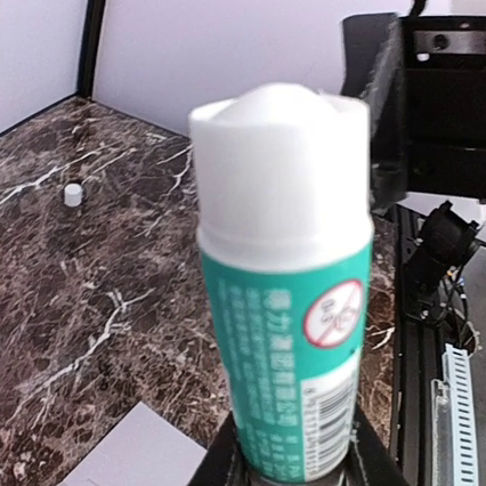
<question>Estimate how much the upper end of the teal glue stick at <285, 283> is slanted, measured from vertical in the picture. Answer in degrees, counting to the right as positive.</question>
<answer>-4</answer>
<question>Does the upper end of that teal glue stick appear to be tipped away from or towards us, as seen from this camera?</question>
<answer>Towards us.</answer>
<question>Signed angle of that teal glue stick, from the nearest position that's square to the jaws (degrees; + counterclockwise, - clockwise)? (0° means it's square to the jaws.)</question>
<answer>2</answer>
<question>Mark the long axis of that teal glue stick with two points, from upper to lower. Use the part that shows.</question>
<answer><273, 84> and <298, 482></answer>
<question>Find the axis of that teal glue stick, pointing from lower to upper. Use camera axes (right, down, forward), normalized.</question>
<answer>x=-0.10, y=-0.89, z=-0.45</answer>
